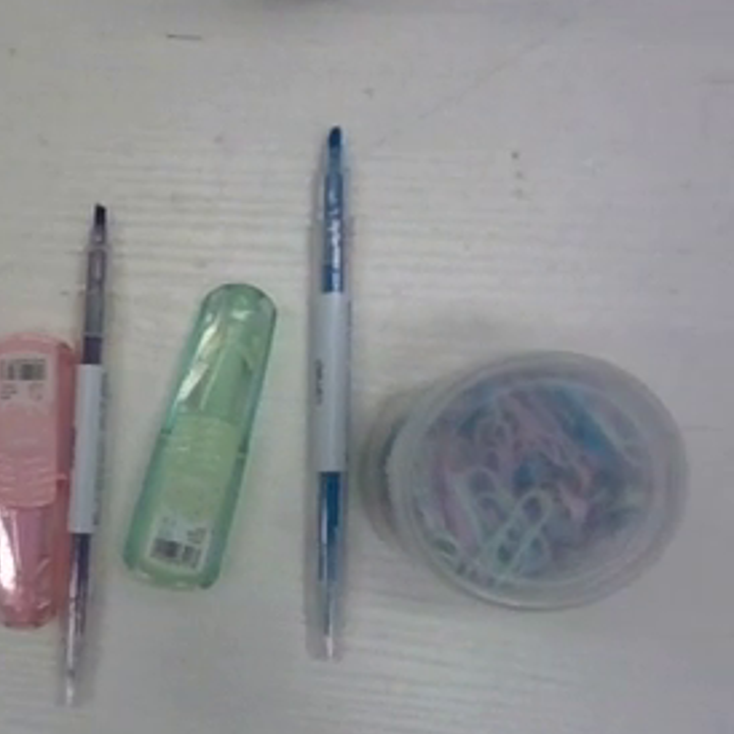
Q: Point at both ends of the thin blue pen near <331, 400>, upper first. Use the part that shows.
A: <334, 129> and <327, 657>
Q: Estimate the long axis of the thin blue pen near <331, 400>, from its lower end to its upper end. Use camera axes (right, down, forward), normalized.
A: [-0.01, -1.00, 0.03]
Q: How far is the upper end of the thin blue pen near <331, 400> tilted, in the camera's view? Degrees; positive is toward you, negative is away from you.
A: 0
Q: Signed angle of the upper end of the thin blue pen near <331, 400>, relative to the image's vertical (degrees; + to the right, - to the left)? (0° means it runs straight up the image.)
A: 1
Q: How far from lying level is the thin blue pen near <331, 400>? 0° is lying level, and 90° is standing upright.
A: 1°
